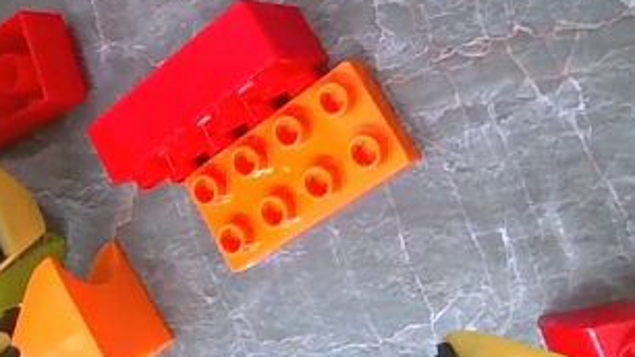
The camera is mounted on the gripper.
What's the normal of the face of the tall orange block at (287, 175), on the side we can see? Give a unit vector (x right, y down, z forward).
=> [-0.42, 0.11, -0.90]
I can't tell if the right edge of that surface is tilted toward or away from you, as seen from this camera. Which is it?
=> toward
